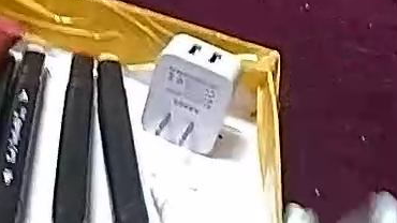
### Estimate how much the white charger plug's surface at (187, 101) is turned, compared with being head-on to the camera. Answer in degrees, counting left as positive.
19

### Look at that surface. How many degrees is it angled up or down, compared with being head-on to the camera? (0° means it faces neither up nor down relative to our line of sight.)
27° down

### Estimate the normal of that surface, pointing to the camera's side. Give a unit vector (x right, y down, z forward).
(-0.28, 0.45, -0.85)

